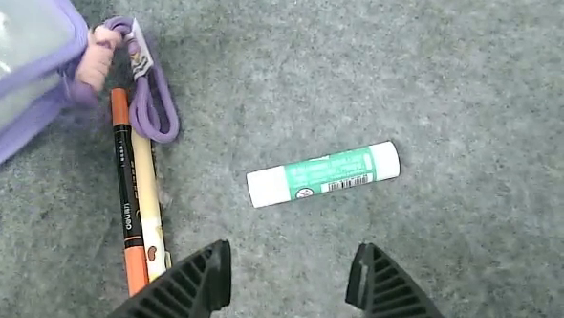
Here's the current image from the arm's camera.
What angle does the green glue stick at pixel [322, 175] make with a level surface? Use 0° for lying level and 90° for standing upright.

2 deg

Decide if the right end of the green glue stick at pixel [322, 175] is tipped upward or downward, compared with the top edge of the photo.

upward

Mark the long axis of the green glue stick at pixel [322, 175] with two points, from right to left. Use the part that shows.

[398, 157] and [249, 192]

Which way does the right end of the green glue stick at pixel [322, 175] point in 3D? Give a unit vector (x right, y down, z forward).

(0.97, -0.23, 0.06)

